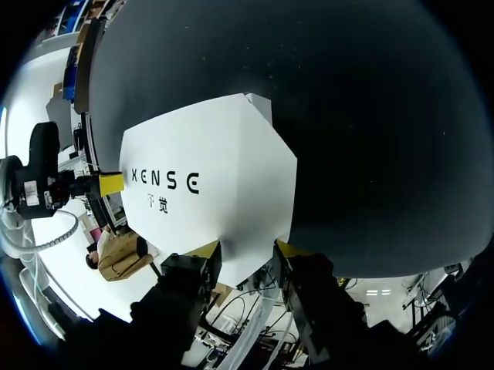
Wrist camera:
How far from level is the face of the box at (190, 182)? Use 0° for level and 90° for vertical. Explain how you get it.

Normal (right, down, forward): x=-0.46, y=0.13, z=-0.88
Up: x=-0.45, y=0.36, z=-0.82
Result: 14 degrees

